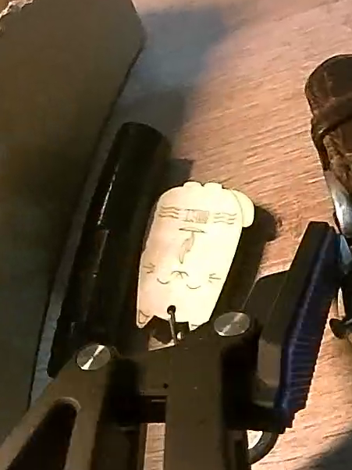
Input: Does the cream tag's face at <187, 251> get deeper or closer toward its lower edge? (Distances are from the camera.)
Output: closer
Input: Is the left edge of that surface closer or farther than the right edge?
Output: farther
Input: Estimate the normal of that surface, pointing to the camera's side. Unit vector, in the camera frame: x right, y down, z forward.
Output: x=-0.42, y=-0.47, z=-0.78
